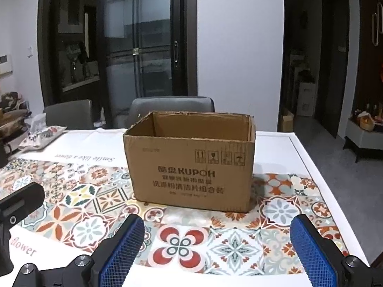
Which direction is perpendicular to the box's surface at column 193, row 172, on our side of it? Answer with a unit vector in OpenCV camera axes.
x=-0.24, y=0.44, z=-0.87

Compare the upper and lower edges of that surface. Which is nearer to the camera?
upper

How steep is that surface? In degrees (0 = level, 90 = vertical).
89°

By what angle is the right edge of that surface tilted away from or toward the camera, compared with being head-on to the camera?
toward by 15°

